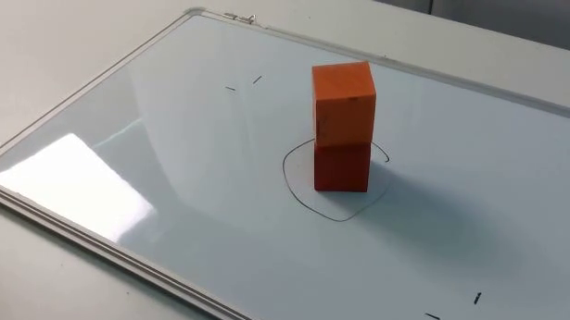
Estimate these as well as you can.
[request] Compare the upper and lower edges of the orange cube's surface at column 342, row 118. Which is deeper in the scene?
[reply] Lower.
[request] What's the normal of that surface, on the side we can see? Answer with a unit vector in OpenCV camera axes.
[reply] (0.00, 0.62, -0.78)
